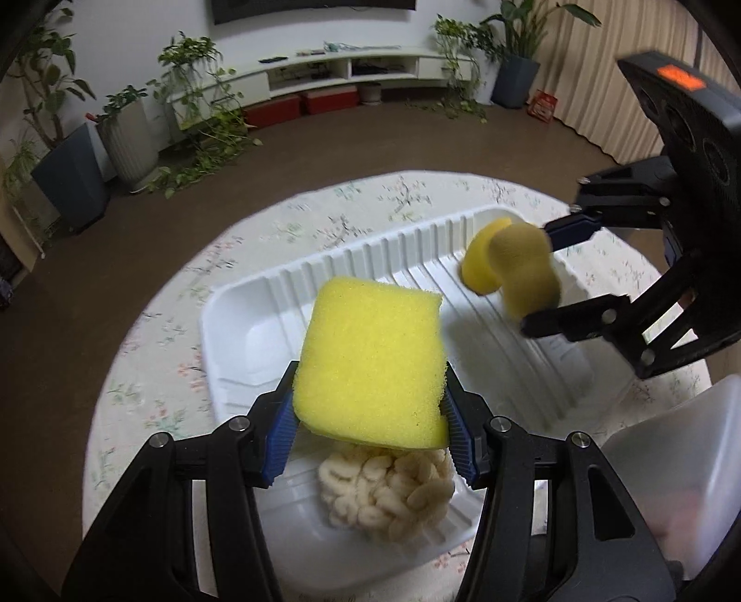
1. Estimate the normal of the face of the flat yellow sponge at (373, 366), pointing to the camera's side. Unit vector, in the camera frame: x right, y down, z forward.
[0.13, -0.53, -0.84]
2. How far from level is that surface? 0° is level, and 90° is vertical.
5 deg
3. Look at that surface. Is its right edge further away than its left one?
yes
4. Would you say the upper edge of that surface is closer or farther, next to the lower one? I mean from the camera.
farther
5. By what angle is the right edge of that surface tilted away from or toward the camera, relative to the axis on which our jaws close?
away from the camera by 6 deg
